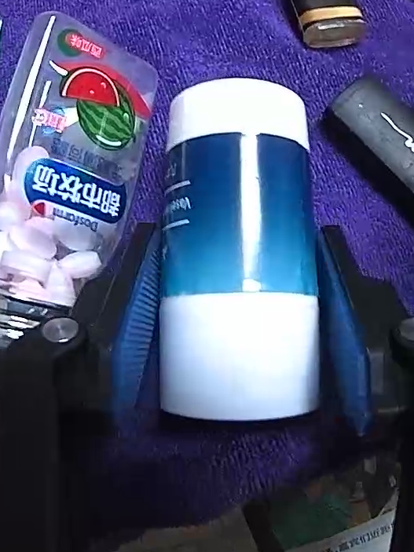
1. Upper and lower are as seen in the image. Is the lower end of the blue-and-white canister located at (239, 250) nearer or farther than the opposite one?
Nearer.
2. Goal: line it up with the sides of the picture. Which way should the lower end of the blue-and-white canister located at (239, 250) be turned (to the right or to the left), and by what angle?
0 deg.
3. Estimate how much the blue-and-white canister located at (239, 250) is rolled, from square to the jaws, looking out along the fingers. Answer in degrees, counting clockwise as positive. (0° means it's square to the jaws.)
0
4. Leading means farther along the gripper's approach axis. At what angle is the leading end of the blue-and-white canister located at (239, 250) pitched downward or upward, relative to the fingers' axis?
48 deg upward.
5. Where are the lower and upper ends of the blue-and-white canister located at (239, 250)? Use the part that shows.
(240, 420) and (238, 78)
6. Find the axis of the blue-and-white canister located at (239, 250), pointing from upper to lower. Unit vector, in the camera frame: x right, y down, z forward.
x=-0.01, y=0.99, z=-0.14
